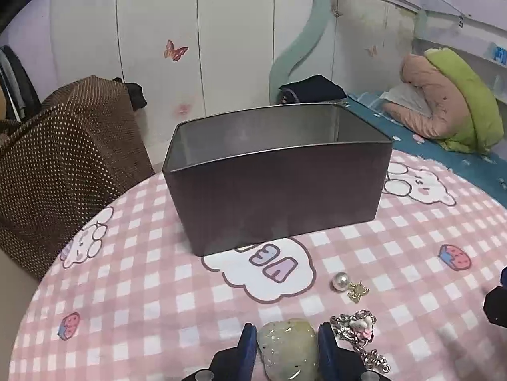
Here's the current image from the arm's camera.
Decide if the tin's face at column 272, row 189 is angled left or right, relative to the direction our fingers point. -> Right.
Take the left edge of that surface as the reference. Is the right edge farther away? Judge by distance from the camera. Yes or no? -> Yes.
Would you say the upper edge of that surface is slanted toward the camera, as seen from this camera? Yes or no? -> Yes.
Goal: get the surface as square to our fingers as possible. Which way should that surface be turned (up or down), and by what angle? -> Turn it 37° up.
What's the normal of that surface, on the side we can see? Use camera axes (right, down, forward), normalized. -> x=0.18, y=0.54, z=-0.82
